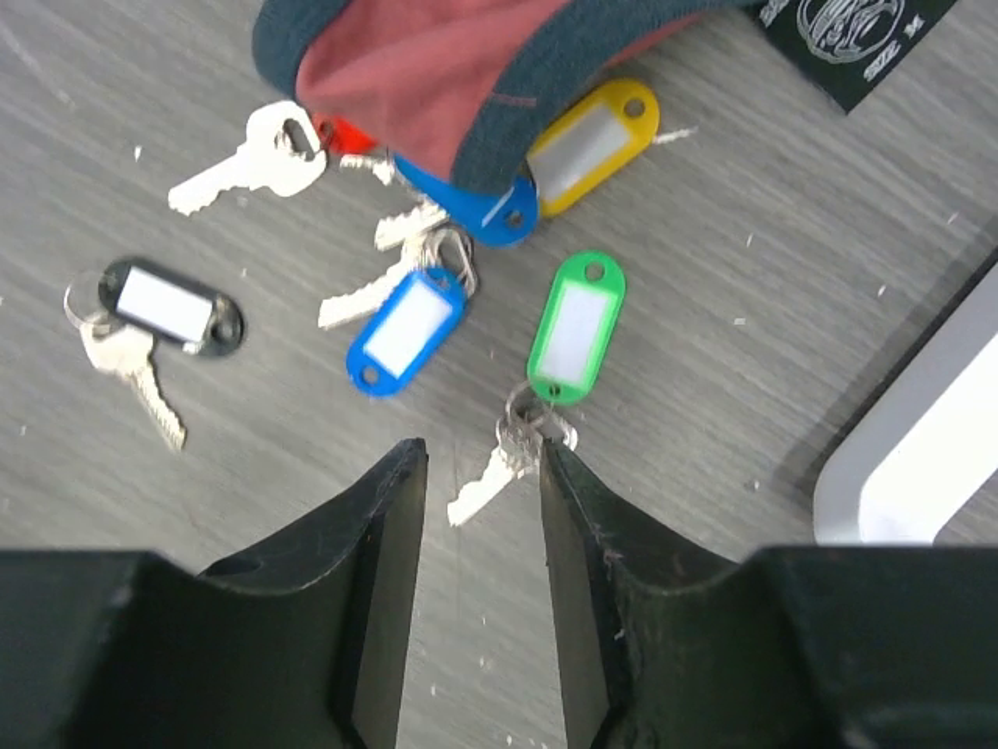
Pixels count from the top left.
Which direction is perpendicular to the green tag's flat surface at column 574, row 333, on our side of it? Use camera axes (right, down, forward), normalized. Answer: [-0.07, 0.19, -0.98]
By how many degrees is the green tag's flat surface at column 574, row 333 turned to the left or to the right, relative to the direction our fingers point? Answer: left by 6°
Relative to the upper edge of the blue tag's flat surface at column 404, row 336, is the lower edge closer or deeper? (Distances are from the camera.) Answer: deeper
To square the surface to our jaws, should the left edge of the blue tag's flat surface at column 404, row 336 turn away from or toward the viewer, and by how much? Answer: turn it toward the viewer by 6°
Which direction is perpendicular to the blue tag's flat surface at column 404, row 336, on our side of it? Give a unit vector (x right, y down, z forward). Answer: [-0.10, 0.25, -0.96]
